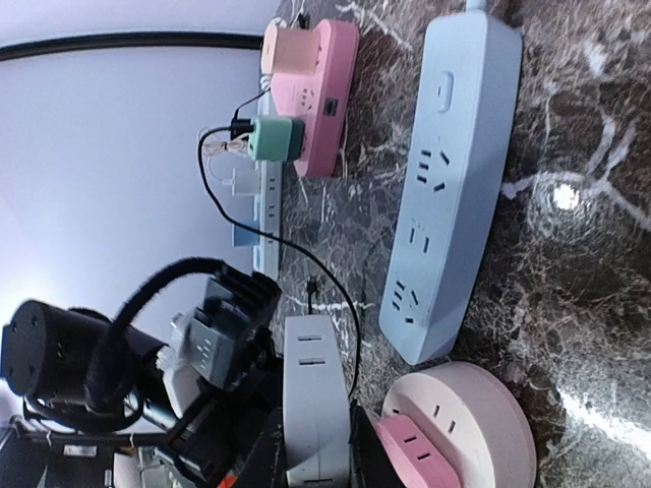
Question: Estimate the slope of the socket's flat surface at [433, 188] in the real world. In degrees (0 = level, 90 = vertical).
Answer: 0°

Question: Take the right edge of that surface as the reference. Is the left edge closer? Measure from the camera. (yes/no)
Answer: no

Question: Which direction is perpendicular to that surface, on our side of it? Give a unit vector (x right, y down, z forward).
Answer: [-0.93, 0.03, -0.36]

